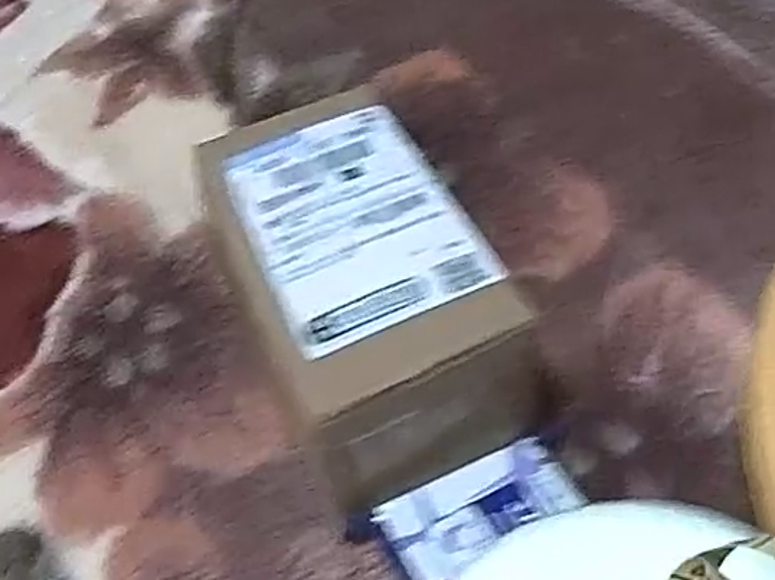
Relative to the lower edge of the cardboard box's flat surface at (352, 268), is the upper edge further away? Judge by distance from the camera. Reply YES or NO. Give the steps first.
Normal (right, down, forward): x=-0.12, y=-0.68, z=-0.72
Result: YES
